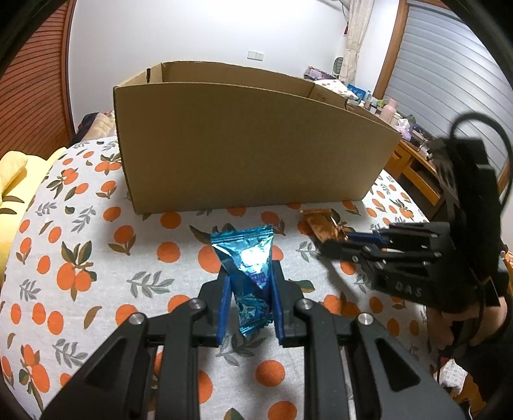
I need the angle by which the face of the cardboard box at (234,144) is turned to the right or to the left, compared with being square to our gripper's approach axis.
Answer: 19 deg right
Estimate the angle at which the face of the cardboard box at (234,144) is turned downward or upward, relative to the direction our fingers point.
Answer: 37 deg down
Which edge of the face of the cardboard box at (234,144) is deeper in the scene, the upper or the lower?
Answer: lower
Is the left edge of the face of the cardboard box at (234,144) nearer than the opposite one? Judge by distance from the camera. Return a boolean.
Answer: true
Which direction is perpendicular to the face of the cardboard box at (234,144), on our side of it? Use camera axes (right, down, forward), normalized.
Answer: x=0.28, y=0.75, z=-0.60
